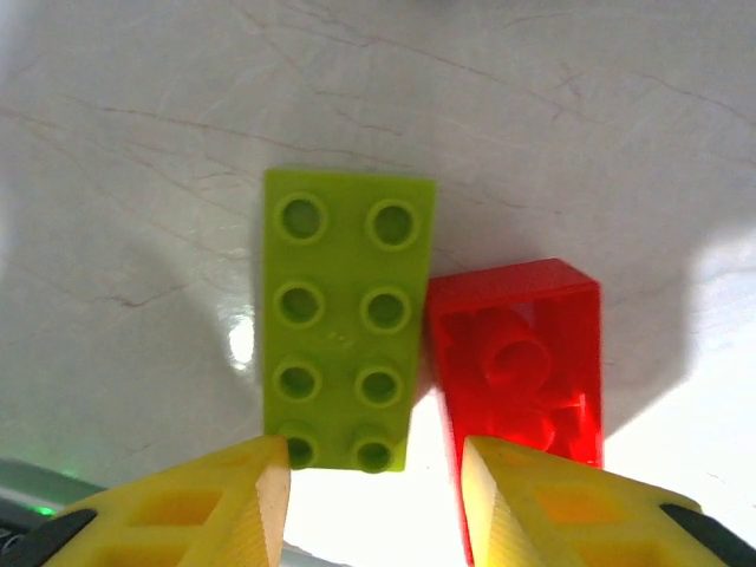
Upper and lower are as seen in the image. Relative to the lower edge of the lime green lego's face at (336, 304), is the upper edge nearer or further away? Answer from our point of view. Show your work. Normal (right, down, forward): [0.02, 0.29, -0.96]
Result: Nearer.
